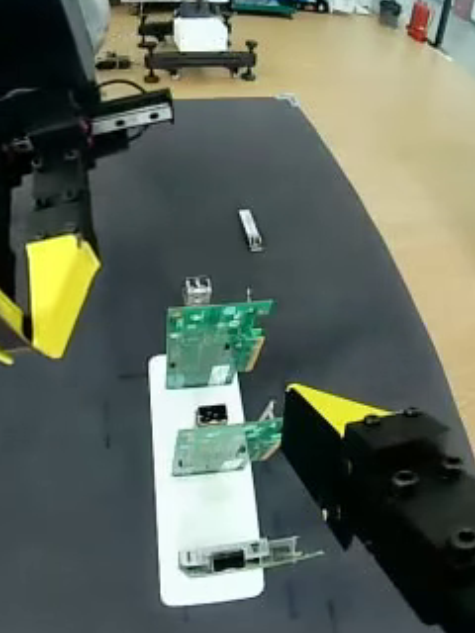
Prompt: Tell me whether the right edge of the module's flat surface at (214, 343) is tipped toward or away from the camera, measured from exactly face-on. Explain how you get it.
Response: Normal (right, down, forward): x=0.18, y=0.84, z=-0.51
Result: away

